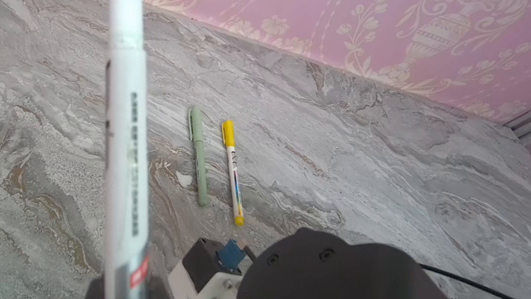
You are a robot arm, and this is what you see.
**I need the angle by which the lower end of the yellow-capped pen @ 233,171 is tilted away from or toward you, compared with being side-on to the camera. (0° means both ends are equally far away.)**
34 degrees toward

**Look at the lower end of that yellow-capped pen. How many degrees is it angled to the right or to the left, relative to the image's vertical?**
7 degrees right

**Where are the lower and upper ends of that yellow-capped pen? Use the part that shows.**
239,225 and 227,120

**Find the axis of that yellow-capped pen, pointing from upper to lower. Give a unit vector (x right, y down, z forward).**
[0.14, 0.80, -0.58]

